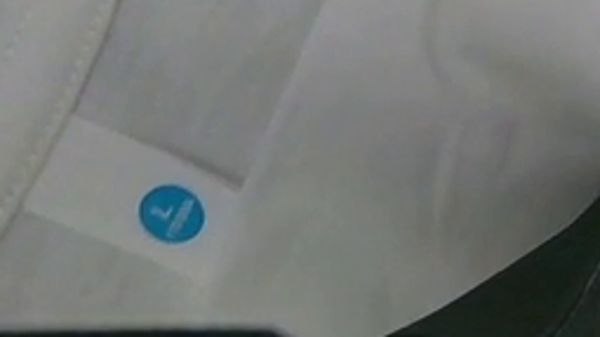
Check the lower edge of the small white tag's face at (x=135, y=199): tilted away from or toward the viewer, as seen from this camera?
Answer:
away
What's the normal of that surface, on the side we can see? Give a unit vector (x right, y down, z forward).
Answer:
x=-0.09, y=0.33, z=-0.94
